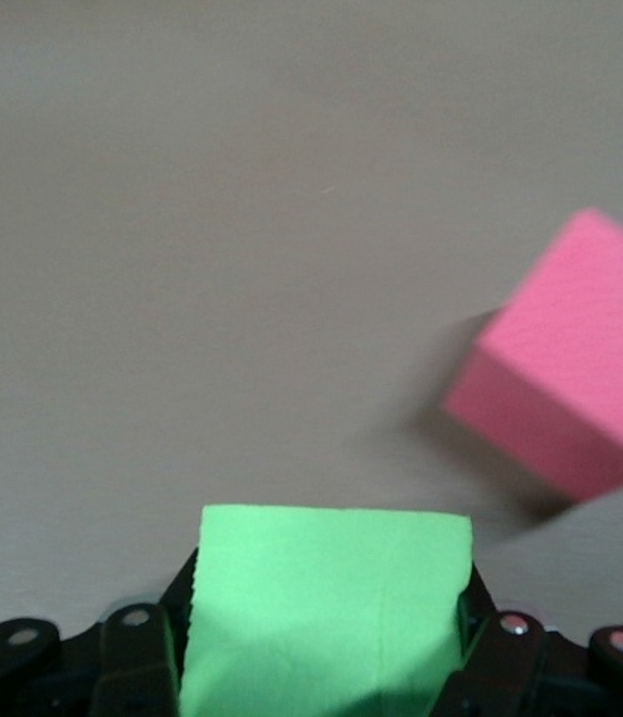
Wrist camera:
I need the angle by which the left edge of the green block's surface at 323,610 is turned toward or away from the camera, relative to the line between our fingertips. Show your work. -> Normal (right, down, forward): x=-0.02, y=-0.43, z=-0.90
Line between the fingertips: x=0.99, y=-0.02, z=-0.10
Result: Toward by 5°
